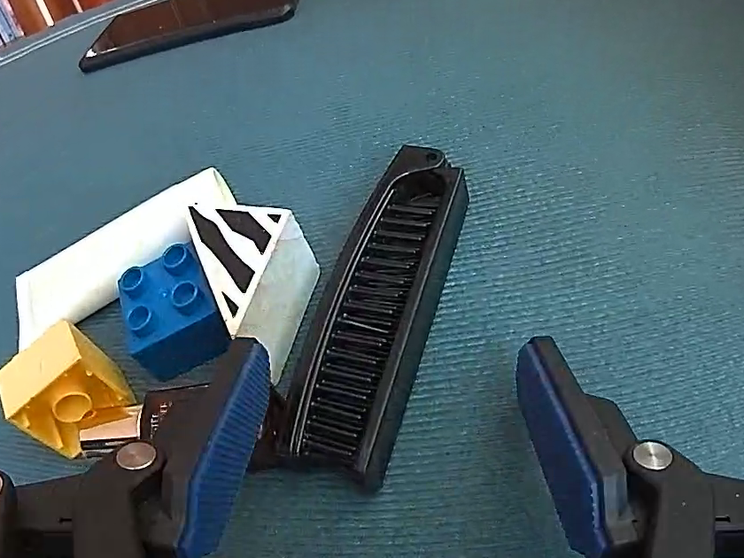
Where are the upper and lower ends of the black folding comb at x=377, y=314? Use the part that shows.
x=436, y=150 and x=316, y=476
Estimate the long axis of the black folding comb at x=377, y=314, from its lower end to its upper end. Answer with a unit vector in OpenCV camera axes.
x=0.32, y=-0.83, z=0.45
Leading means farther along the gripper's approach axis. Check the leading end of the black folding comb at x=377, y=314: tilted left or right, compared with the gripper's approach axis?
right
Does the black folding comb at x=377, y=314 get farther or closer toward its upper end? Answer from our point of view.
farther
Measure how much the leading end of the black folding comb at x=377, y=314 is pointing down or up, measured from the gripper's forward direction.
up by 39 deg
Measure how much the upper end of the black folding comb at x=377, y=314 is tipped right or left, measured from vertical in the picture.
right by 20 deg
